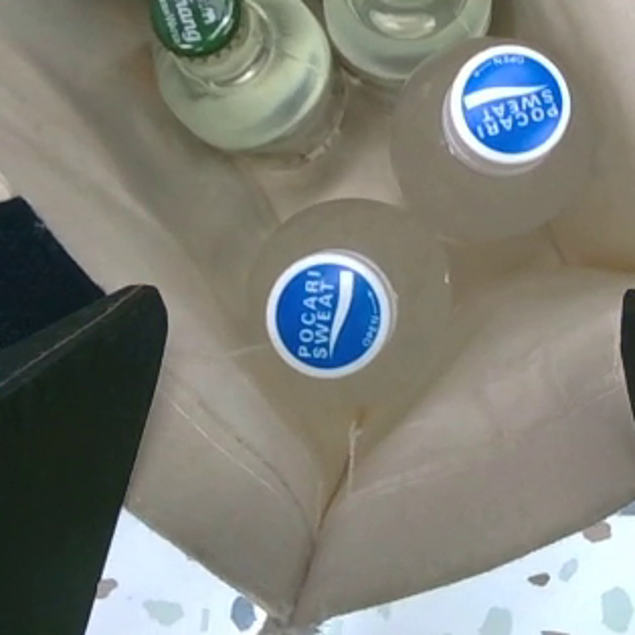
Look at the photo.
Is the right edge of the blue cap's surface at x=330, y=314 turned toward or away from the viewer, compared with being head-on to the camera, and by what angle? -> 7° toward the viewer
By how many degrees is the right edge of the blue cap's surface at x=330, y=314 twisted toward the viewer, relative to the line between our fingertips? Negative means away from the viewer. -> 1
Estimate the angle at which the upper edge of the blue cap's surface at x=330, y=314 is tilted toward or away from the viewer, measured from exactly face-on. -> 3° toward the viewer
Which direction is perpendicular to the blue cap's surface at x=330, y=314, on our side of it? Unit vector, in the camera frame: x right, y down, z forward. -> x=-0.14, y=0.06, z=-0.99
